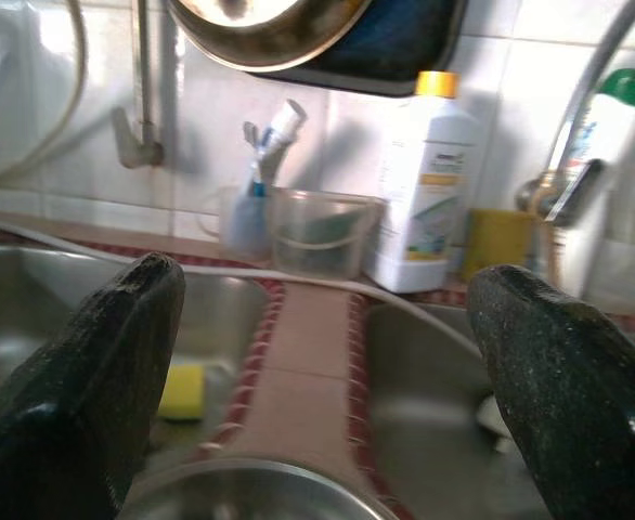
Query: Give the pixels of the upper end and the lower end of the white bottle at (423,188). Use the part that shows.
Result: (440,72) and (406,294)
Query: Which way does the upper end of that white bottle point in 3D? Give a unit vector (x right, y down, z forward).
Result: (0.09, -0.95, -0.30)
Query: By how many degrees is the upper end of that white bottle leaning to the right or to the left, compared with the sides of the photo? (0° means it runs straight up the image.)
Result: right by 9 degrees
